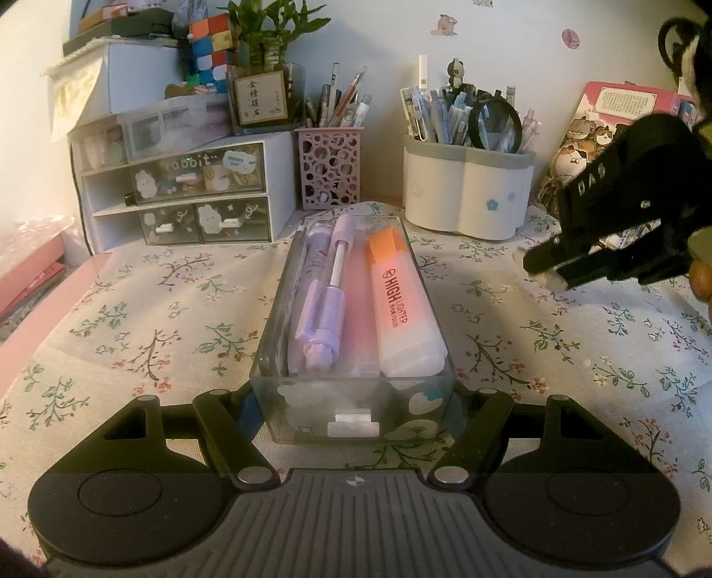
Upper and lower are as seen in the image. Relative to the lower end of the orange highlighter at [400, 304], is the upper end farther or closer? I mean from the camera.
Farther.
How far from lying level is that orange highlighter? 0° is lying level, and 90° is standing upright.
0 degrees.
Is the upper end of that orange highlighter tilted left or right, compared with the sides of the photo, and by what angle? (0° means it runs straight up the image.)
14 degrees left.
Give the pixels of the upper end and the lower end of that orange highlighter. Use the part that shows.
[381, 229] and [418, 379]
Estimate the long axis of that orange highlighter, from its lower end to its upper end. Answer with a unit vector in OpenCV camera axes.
[-0.03, -0.54, 0.84]
